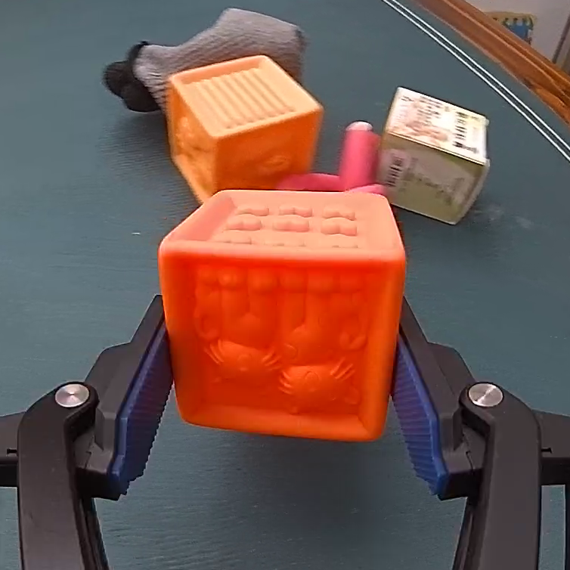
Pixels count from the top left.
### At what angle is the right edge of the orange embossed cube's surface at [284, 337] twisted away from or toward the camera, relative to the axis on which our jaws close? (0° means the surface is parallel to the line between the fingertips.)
Toward by 7°.

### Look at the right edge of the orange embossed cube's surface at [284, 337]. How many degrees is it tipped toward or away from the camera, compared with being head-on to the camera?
Toward by 6°.

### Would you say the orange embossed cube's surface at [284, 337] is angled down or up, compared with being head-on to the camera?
Down.

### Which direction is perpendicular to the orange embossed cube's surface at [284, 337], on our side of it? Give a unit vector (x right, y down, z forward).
(-0.09, 0.39, -0.92)

